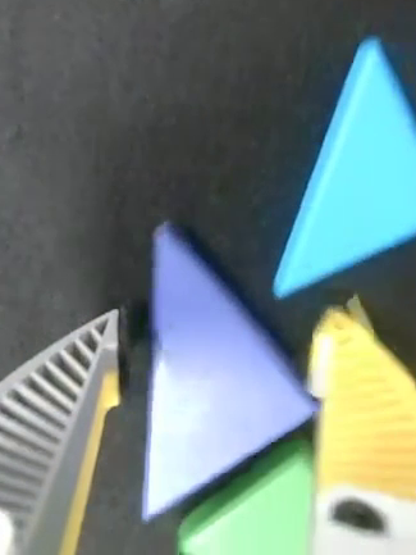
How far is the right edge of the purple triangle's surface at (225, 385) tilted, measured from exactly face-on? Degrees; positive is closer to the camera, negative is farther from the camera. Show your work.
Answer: Normal (right, down, forward): x=-0.04, y=0.32, z=-0.95
Result: 1
